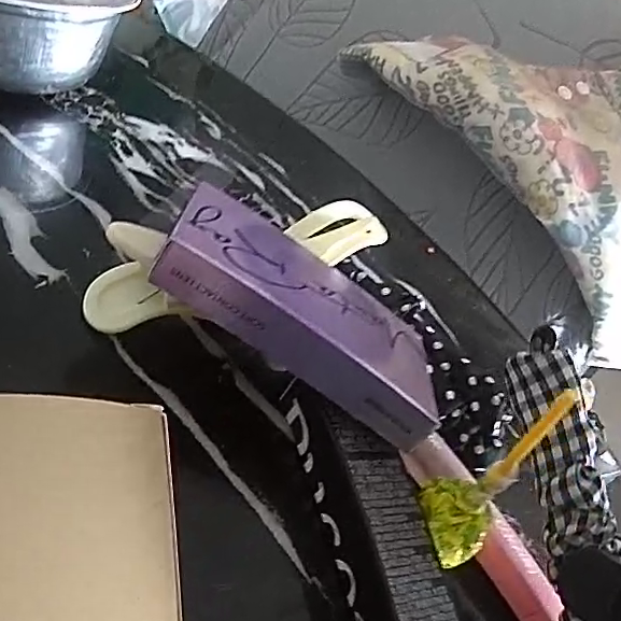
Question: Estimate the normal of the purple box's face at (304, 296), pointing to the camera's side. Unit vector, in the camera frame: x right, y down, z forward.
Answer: x=0.58, y=-0.70, z=-0.42

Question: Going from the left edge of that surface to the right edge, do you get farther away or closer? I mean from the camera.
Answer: farther away

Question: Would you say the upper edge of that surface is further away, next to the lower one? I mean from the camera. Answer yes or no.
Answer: yes

